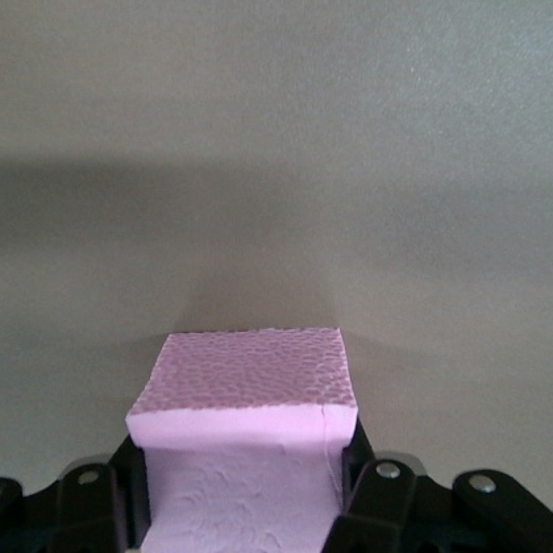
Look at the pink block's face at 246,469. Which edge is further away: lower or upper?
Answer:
The lower edge.
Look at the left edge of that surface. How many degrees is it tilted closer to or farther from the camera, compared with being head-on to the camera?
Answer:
Farther from the camera by 5°.
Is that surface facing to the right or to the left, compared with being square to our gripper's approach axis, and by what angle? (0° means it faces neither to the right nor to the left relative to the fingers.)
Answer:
To the left by 1°.
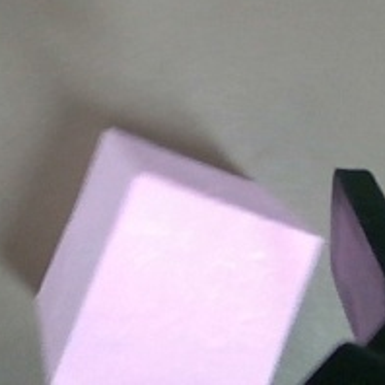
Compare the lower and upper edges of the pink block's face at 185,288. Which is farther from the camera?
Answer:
The lower edge.
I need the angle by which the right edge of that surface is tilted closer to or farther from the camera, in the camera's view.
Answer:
Farther from the camera by 15°.
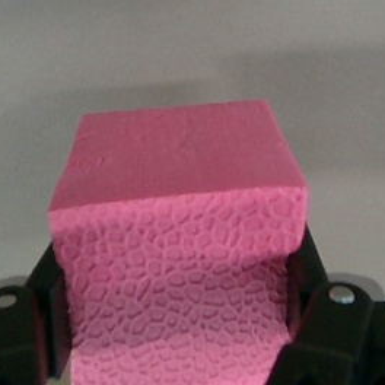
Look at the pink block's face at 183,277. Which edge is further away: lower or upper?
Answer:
The lower edge.
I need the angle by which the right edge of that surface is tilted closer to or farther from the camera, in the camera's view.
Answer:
Farther from the camera by 3°.
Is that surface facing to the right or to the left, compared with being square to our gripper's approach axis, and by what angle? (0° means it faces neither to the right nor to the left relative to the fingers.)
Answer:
To the right by 5°.
